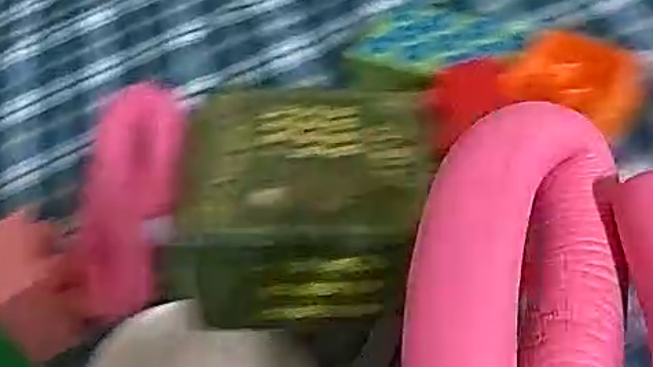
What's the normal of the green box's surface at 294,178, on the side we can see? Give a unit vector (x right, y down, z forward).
[0.02, -0.77, -0.64]
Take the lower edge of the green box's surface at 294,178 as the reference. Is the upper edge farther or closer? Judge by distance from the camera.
farther
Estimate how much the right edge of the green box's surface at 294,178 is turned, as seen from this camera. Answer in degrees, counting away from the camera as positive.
0
